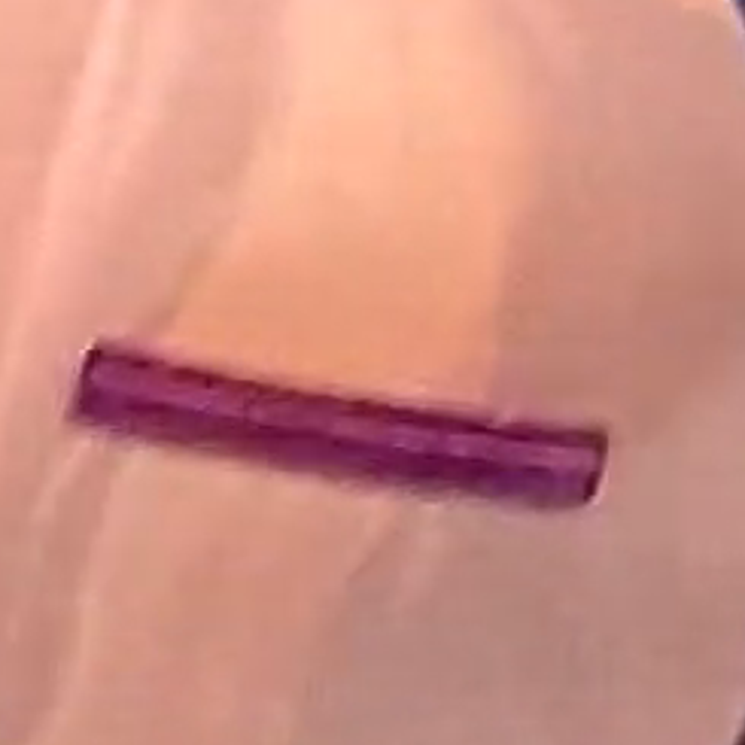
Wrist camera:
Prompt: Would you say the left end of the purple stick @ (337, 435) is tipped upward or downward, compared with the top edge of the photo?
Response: Up

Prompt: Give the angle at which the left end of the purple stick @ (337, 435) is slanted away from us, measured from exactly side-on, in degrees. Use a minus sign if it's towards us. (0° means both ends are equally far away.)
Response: -6

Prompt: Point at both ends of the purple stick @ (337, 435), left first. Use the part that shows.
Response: (74, 378) and (602, 474)

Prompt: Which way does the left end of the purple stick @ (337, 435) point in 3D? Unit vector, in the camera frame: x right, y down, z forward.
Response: (-0.97, -0.22, -0.12)

